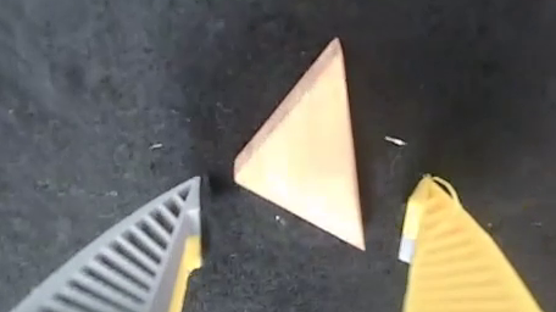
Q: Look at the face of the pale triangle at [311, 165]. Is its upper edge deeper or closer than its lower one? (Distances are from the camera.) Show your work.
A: Normal (right, down, forward): (0.06, 0.54, -0.84)
Result: Closer
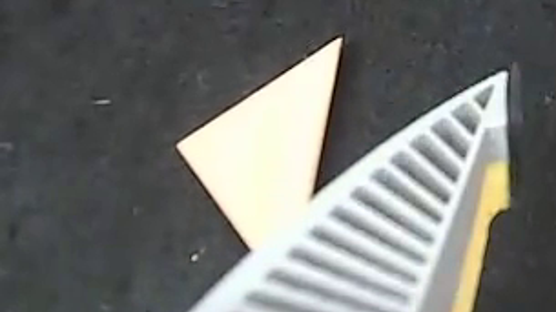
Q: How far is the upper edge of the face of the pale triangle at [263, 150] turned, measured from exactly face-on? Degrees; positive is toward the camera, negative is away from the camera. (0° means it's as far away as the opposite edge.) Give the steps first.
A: Normal (right, down, forward): (-0.05, -0.12, -0.99)
Result: -7
